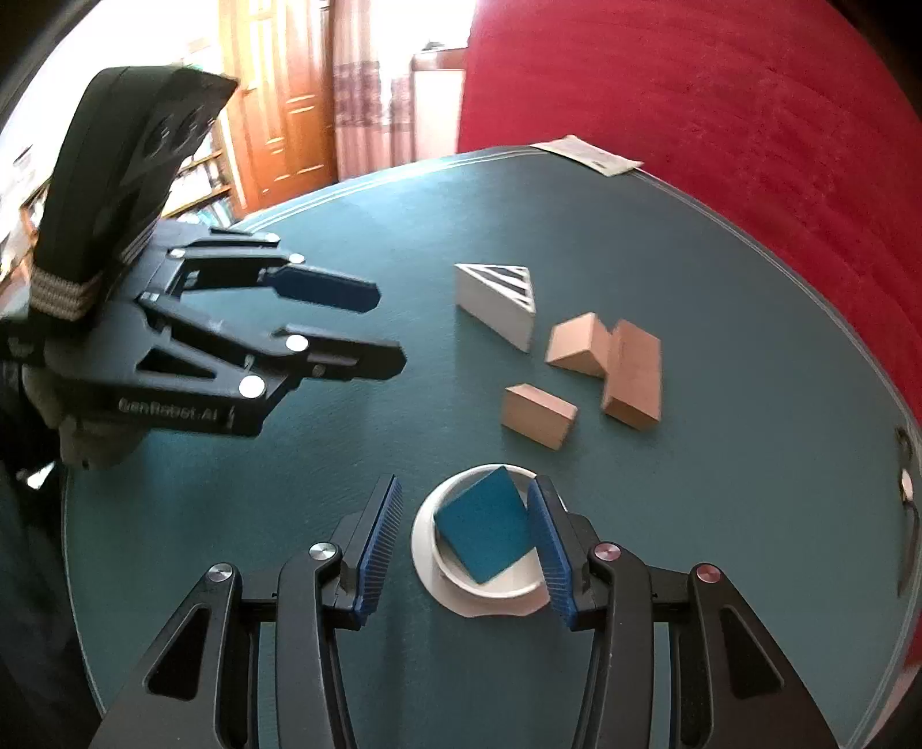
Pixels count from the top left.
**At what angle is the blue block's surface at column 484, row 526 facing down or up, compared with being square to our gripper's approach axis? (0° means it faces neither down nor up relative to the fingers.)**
22 degrees up.

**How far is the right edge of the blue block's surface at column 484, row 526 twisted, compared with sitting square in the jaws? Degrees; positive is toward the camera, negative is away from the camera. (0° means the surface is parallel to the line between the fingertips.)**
-11

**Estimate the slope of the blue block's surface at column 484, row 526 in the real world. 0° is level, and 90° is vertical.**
31 degrees.

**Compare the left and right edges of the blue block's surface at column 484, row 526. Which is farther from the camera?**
The right edge.

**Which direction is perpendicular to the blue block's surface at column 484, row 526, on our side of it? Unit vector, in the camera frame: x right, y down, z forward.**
x=0.19, y=-0.18, z=-0.96

